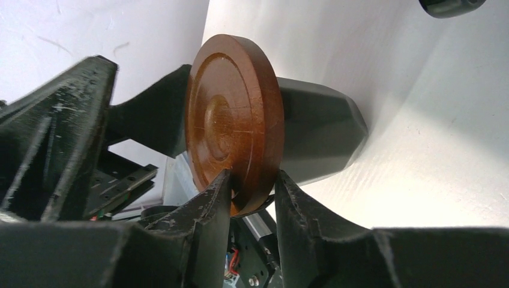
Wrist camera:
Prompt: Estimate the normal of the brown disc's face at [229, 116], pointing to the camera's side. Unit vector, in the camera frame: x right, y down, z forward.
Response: (-0.83, 0.08, -0.56)

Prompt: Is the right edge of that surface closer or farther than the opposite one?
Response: closer

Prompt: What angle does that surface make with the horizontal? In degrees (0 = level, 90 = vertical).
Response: 2 deg

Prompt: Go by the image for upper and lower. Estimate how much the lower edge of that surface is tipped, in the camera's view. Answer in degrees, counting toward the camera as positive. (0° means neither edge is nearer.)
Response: -3

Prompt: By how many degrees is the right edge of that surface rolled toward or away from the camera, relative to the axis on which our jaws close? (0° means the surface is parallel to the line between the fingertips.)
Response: 56 deg toward the camera

